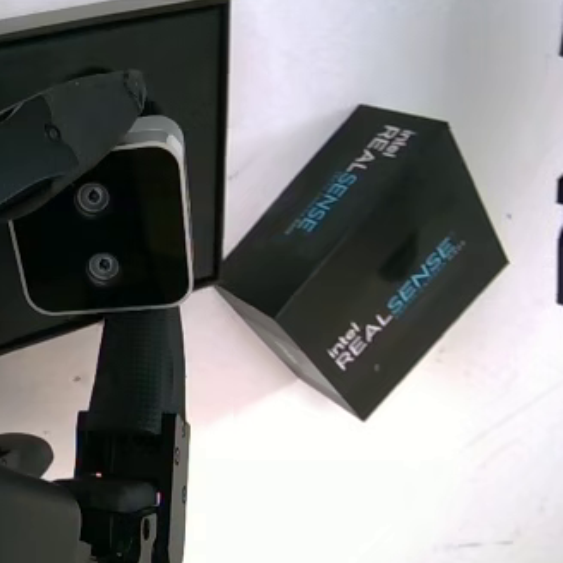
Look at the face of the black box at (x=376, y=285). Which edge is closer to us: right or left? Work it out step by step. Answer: Normal (right, down, forward): x=0.65, y=0.37, z=-0.66
Result: The left edge.
